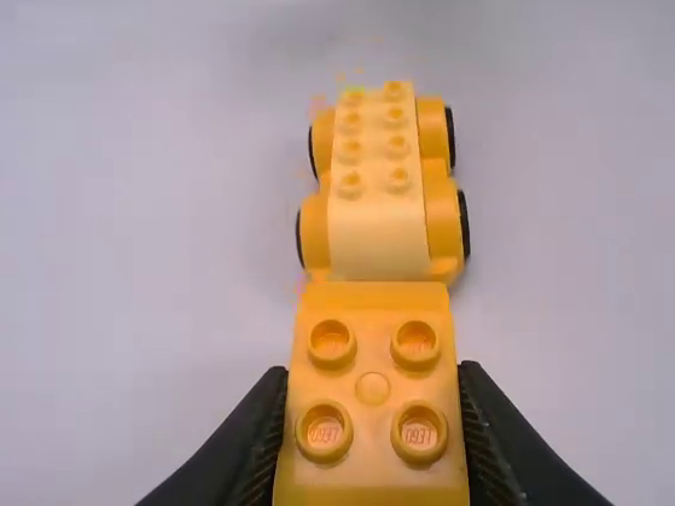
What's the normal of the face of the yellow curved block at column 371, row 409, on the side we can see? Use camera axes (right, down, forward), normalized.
x=-0.08, y=-0.58, z=-0.81
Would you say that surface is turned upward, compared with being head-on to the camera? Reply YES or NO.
YES
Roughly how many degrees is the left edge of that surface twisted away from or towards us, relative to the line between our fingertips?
1 deg away from us.
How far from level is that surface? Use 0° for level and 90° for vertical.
7 deg.
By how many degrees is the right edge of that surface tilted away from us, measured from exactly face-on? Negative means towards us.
-1
